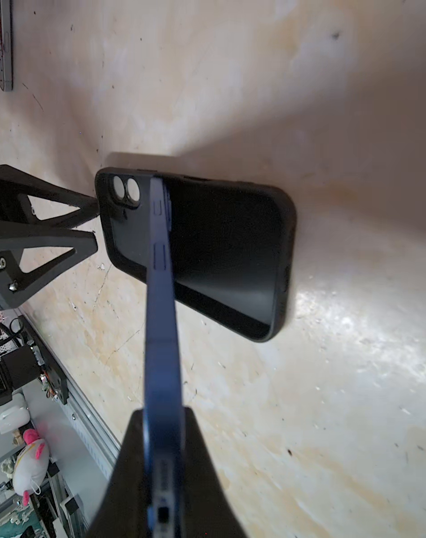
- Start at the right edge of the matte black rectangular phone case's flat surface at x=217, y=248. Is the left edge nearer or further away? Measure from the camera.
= further away
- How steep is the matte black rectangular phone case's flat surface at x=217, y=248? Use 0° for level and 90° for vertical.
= 2 degrees
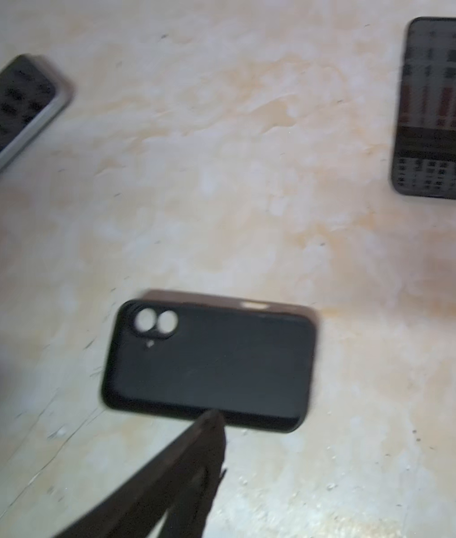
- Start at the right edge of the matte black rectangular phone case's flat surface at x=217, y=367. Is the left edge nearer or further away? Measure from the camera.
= further away
